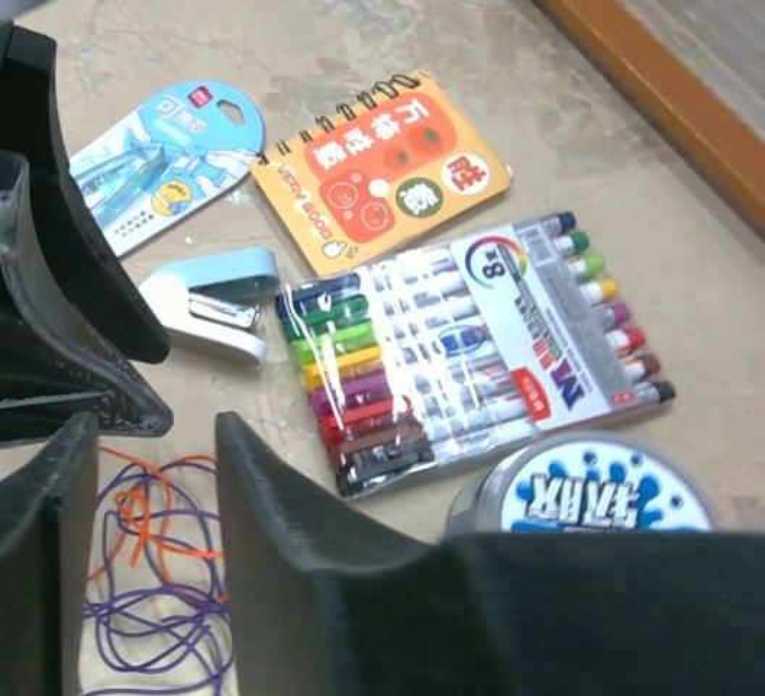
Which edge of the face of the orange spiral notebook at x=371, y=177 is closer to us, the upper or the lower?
Lower

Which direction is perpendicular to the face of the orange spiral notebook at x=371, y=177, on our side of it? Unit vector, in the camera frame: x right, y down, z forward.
(0.14, -0.31, -0.94)

